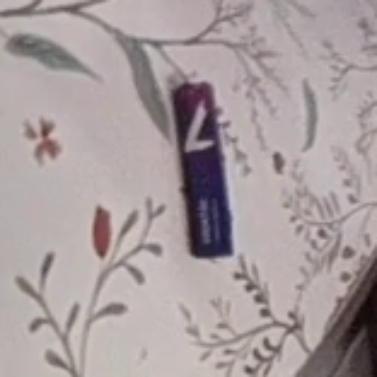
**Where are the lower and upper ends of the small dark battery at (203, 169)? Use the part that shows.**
(212, 259) and (188, 80)

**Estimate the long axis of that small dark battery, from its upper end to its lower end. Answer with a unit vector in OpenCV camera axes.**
x=0.11, y=0.99, z=-0.06

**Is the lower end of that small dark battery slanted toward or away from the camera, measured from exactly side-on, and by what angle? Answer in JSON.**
{"direction": "toward", "degrees": 4}

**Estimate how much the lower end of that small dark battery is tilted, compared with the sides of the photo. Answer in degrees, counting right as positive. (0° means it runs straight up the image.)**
8

